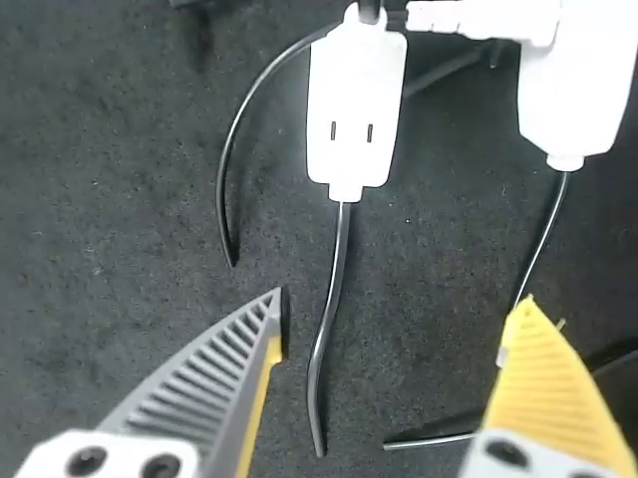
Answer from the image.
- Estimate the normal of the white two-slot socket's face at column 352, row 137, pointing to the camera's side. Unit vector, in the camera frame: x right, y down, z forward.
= [-0.04, 0.50, -0.86]
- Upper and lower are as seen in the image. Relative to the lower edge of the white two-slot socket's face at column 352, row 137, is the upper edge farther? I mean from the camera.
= no
